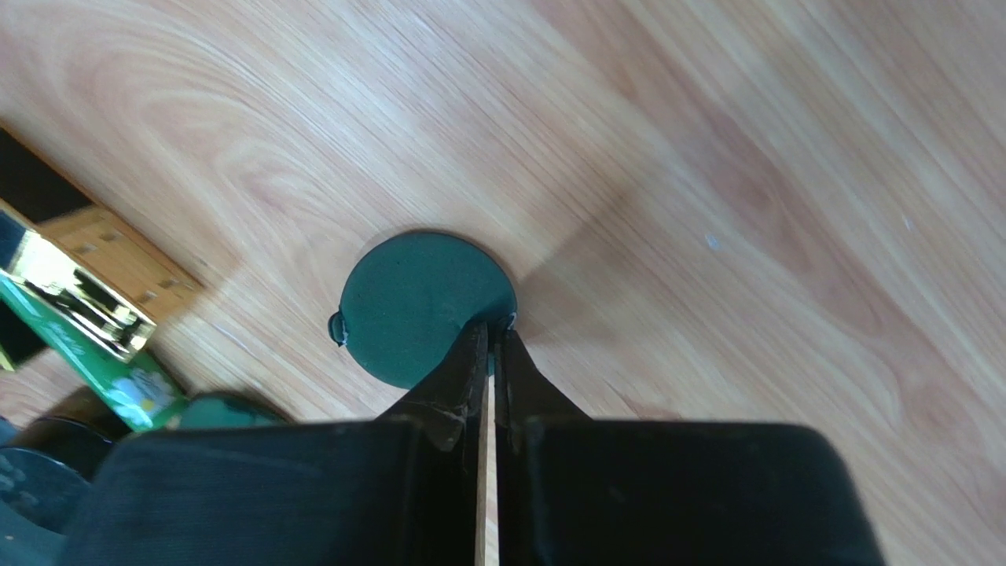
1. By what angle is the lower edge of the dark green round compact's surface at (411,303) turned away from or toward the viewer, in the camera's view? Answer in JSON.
{"direction": "away", "degrees": 23}
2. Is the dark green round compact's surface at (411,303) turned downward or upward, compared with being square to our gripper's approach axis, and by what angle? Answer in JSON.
{"direction": "up", "degrees": 31}
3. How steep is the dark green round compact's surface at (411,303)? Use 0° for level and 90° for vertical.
7 deg
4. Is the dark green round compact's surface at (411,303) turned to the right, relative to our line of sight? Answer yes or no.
No
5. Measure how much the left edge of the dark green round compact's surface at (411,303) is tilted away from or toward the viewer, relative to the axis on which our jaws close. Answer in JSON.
{"direction": "away", "degrees": 7}
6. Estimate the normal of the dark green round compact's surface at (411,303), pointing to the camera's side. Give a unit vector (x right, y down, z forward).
(-0.12, 0.34, -0.93)
